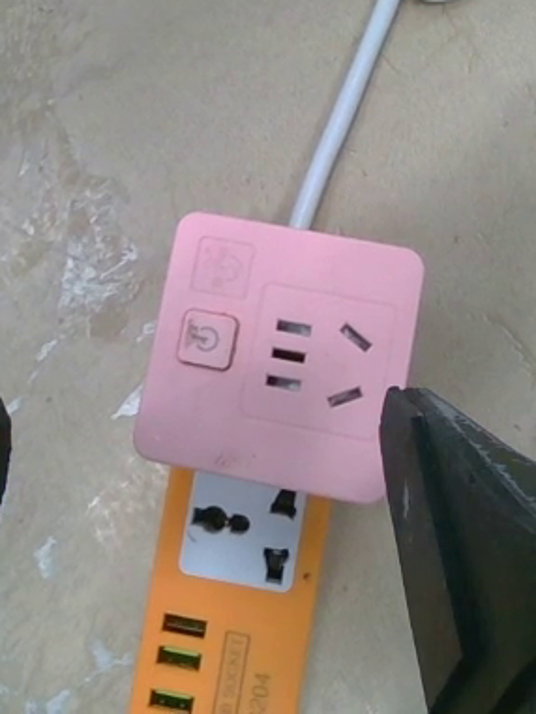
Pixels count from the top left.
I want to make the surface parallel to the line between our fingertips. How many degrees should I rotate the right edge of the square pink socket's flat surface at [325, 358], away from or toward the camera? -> turn it away from the camera by 4 degrees
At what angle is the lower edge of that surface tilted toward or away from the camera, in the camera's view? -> toward the camera by 2 degrees
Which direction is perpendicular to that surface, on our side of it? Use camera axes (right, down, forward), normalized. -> [-0.03, -0.03, -1.00]
